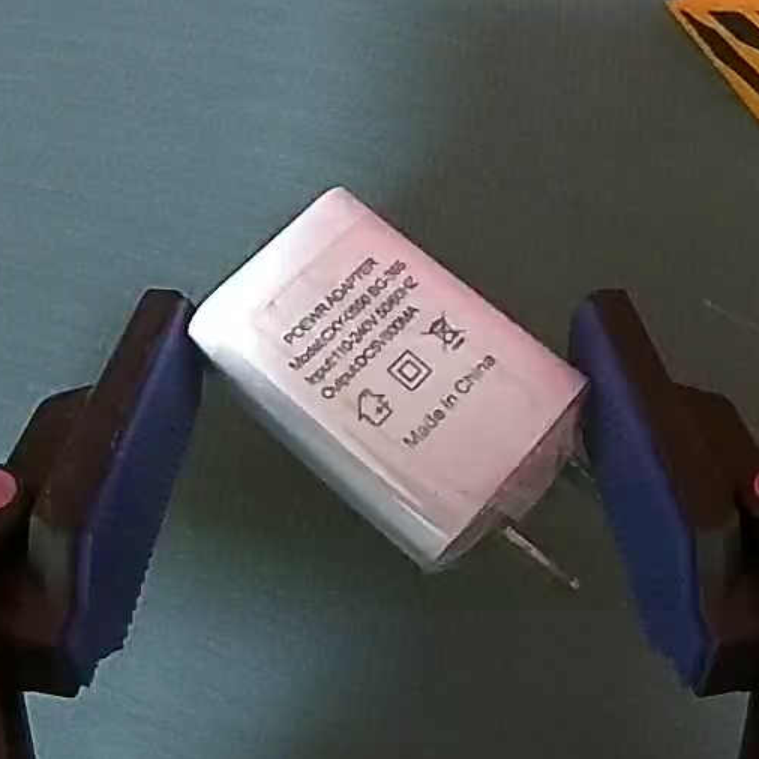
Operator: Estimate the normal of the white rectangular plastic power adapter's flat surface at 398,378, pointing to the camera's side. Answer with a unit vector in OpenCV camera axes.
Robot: x=0.02, y=-0.23, z=-0.97
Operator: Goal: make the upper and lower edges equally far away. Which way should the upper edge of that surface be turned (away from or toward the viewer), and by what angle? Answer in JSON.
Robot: {"turn": "toward", "degrees": 13}
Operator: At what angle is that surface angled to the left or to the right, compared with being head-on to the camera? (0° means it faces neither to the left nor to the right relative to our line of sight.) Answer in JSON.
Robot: {"direction": "right", "degrees": 2}
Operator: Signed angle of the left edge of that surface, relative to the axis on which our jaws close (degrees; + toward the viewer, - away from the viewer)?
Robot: 1
